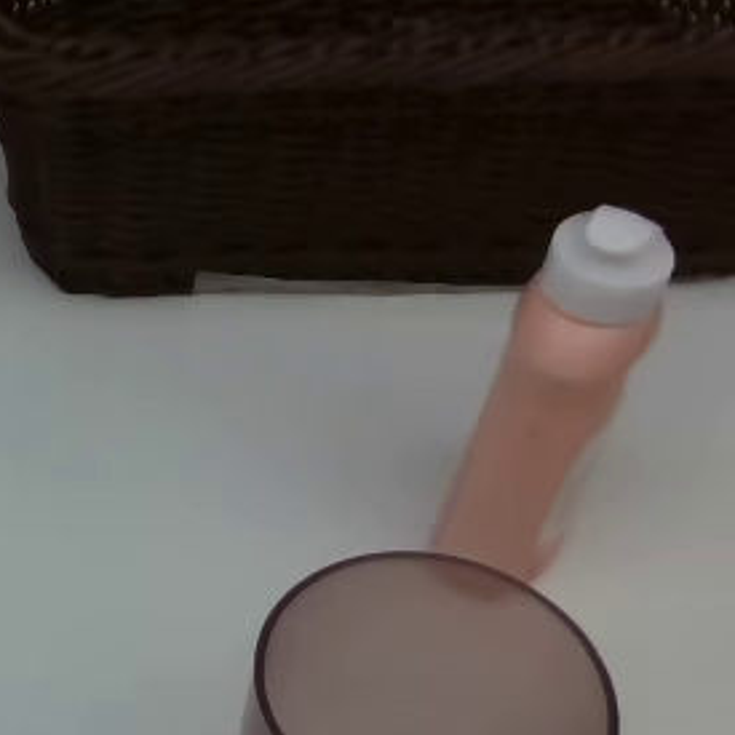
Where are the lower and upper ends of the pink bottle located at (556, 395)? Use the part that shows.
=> (484, 566) and (632, 213)
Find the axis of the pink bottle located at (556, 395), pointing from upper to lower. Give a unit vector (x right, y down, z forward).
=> (-0.18, 0.71, 0.68)
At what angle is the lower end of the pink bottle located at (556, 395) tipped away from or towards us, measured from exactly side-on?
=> away by 43°
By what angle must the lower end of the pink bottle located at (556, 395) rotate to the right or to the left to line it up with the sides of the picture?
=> turn it right by 23°
